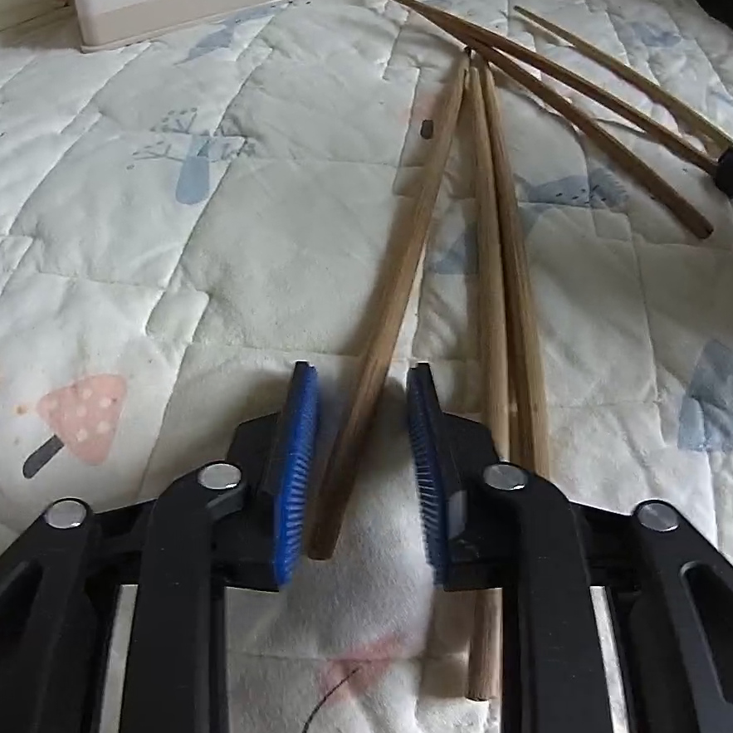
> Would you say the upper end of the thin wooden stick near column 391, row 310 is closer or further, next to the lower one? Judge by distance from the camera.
Further
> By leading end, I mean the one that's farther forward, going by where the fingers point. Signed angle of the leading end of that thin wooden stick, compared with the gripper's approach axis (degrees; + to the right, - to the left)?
19
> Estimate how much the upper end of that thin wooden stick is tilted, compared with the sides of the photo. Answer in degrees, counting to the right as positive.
17
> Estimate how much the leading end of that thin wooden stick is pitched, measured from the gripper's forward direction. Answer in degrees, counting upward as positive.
32
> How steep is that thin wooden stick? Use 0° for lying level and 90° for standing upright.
1°
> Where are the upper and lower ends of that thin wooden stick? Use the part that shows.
column 464, row 58 and column 311, row 558
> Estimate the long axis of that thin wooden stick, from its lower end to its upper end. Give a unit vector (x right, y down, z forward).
[0.27, -0.83, 0.48]
